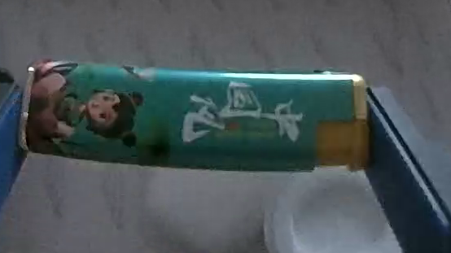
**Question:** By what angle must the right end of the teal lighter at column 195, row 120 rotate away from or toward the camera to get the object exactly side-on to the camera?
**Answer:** Turn it away from the camera by 5 deg

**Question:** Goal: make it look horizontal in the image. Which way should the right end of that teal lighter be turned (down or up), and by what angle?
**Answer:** Turn it up by 5 deg

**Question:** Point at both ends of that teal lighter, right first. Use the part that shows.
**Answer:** column 369, row 128 and column 23, row 99

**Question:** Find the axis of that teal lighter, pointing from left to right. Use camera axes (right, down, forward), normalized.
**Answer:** x=1.00, y=0.08, z=-0.02

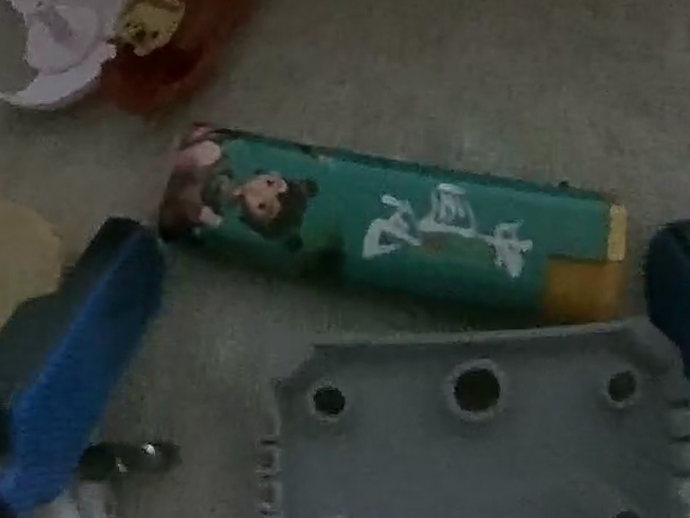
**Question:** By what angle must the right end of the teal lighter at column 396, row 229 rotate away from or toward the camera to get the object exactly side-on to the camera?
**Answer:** Turn it away from the camera by 6 deg

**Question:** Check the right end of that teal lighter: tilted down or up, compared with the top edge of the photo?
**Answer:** Down

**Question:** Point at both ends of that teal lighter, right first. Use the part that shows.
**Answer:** column 627, row 265 and column 167, row 178

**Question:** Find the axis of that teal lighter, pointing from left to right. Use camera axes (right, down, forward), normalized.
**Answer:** x=0.97, y=0.20, z=-0.15

